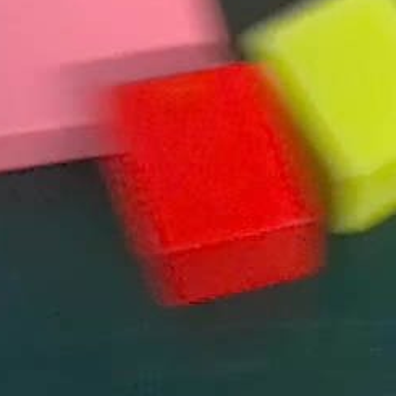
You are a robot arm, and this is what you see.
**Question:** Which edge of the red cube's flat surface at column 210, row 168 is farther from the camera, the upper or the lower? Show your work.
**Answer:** Normal (right, down, forward): x=-0.08, y=-0.32, z=-0.94
Result: The upper edge.

